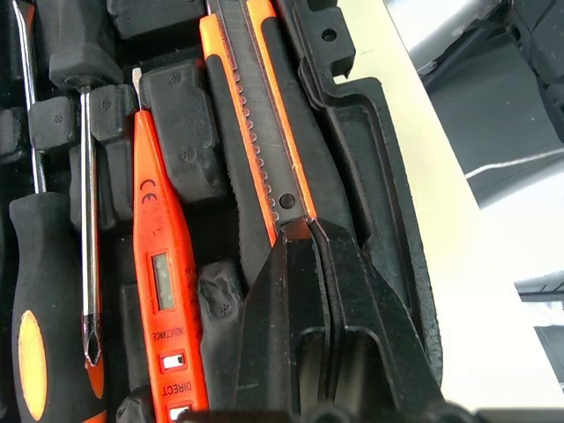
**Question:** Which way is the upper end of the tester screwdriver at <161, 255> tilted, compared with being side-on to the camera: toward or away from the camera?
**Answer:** away

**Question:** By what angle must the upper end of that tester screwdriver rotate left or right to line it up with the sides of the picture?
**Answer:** turn it 8 deg right

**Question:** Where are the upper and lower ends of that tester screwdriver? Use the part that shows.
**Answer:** <140, 101> and <184, 417>

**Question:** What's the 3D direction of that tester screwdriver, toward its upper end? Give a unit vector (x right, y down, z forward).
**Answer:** [-0.22, -0.95, 0.24]

